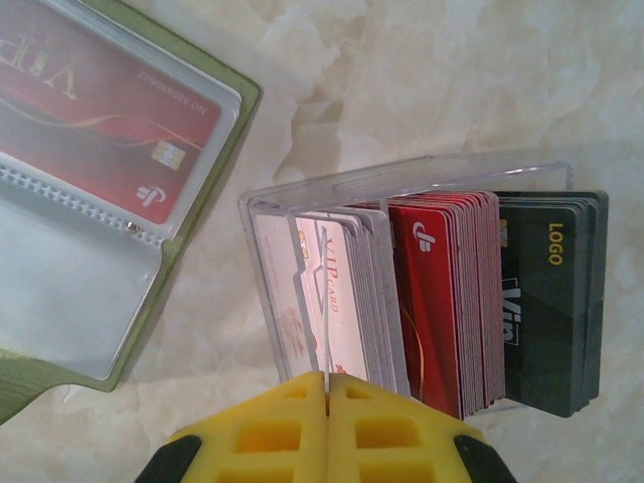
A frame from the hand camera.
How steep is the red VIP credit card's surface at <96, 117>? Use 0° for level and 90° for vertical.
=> 5°
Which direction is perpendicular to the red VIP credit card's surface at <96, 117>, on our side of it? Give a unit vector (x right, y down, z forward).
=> (0.24, 0.19, -0.95)
